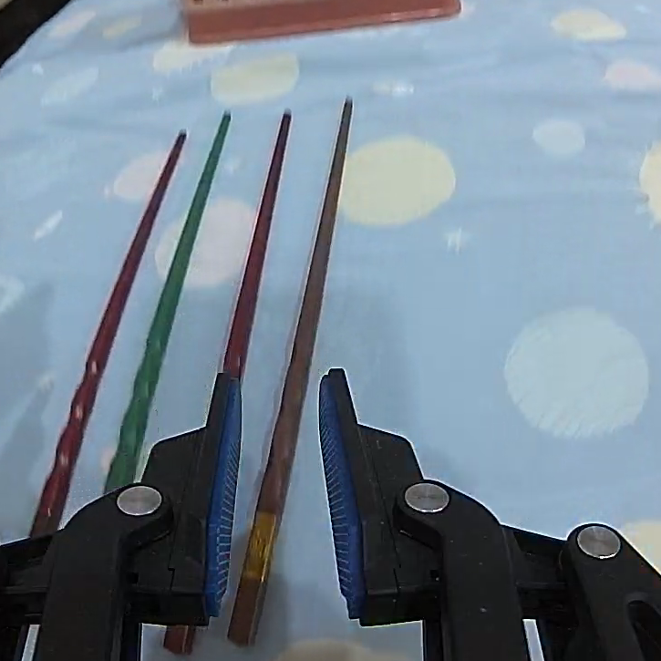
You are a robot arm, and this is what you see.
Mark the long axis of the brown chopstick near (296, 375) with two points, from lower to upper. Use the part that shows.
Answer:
(238, 645) and (348, 99)
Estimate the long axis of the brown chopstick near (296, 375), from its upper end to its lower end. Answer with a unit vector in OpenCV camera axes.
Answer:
(-0.14, 0.84, -0.53)
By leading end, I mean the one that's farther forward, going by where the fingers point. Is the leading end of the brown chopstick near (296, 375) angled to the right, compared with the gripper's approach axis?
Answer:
yep
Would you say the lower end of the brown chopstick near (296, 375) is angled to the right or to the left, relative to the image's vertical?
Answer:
to the left
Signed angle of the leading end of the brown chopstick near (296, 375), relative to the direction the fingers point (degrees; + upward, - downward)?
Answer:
36
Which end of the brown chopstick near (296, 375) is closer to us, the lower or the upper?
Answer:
the lower end
